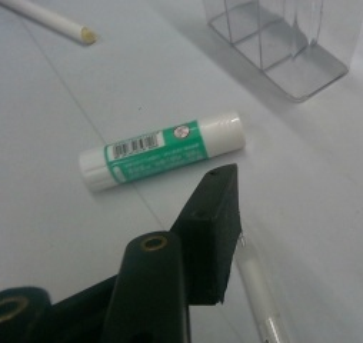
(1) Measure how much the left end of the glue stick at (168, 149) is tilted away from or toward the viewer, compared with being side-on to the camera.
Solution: away from the viewer by 7 degrees
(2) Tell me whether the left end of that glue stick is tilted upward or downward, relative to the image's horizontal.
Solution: downward
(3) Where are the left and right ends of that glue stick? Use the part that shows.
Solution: (82, 173) and (242, 129)
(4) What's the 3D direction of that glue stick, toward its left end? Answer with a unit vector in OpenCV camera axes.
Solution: (-0.95, 0.29, 0.10)
